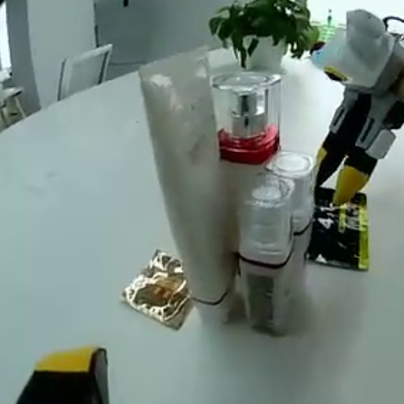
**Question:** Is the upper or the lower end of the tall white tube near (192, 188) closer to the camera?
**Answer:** Upper

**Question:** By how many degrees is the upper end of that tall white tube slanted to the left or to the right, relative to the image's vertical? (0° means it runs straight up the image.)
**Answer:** Left by 10 deg

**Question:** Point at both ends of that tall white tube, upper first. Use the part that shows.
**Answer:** (175, 52) and (222, 322)

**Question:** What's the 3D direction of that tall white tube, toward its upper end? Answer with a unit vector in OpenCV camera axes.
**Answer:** (-0.15, -0.85, -0.51)

